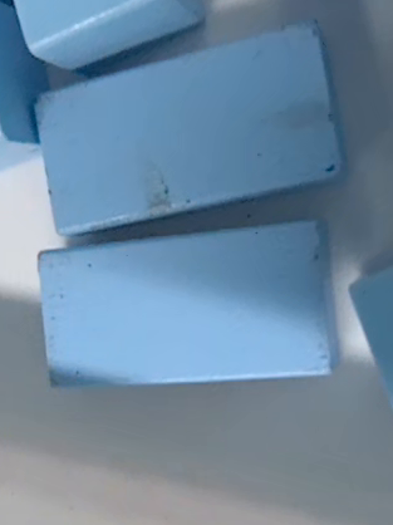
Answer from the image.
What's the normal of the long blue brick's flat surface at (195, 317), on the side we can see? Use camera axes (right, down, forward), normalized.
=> (-0.21, 0.05, -0.98)
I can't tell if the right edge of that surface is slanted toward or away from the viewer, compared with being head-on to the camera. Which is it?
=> toward
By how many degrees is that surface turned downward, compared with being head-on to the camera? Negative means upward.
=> 6
